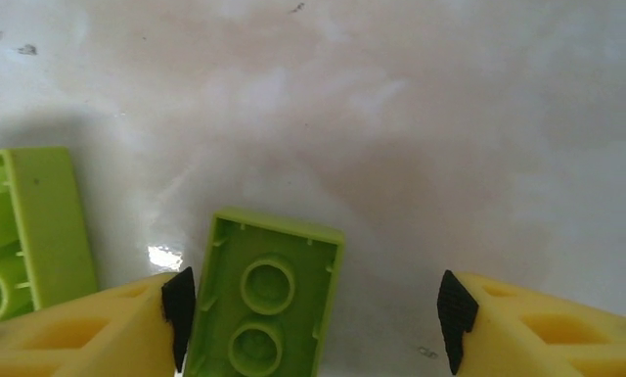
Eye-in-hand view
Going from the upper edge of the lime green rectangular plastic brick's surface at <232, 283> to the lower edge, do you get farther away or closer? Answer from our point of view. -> Farther away
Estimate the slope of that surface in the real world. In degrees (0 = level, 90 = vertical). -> 2 deg
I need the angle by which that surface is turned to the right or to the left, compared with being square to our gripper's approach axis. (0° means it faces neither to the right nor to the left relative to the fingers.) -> 4 deg to the left
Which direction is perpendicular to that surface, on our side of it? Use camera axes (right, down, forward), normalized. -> x=-0.06, y=0.14, z=-0.99
